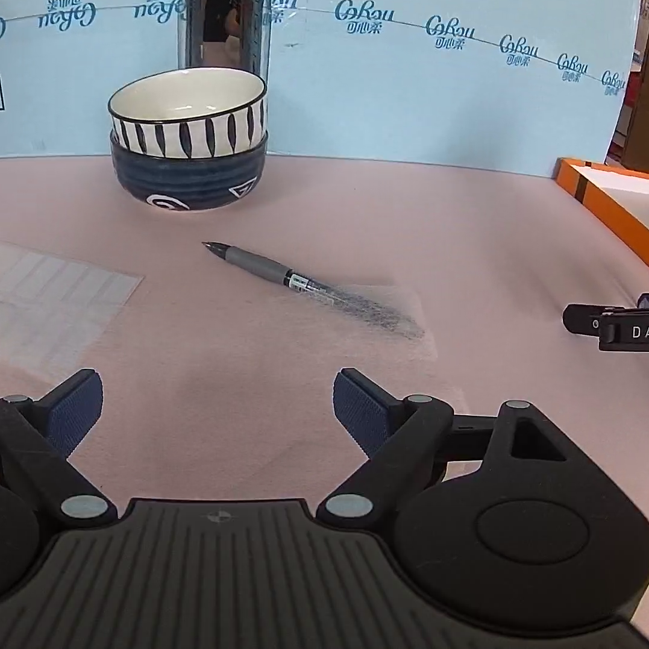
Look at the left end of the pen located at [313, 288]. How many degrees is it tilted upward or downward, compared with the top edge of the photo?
Up by 22 degrees
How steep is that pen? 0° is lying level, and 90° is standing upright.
3 degrees
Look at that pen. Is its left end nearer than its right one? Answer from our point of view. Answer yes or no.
No
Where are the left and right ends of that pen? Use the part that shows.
[203, 243] and [422, 333]
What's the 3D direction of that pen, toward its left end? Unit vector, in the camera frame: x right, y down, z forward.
(-0.92, -0.39, 0.10)
